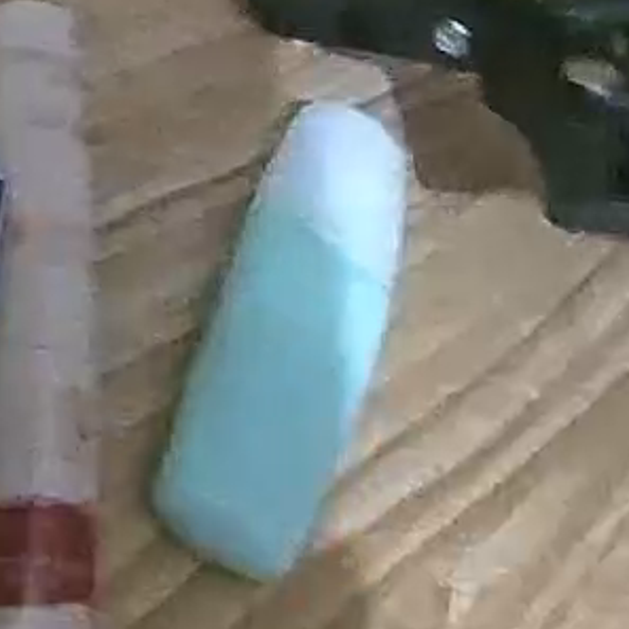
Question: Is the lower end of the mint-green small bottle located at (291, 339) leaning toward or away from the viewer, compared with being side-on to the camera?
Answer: toward

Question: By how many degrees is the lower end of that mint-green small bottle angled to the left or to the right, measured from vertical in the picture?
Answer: 17° left

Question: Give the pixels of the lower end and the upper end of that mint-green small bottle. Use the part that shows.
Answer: (209, 566) and (354, 105)

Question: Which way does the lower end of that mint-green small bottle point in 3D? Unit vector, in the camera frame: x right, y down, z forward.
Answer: x=-0.23, y=0.79, z=-0.57

